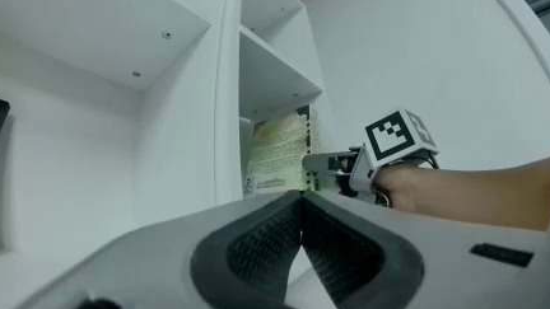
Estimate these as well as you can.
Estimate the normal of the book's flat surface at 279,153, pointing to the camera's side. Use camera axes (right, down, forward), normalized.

x=-0.63, y=-0.32, z=-0.71

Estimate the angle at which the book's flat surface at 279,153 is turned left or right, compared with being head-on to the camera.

41 degrees left

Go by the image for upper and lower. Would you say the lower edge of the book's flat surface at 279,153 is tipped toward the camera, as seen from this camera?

yes

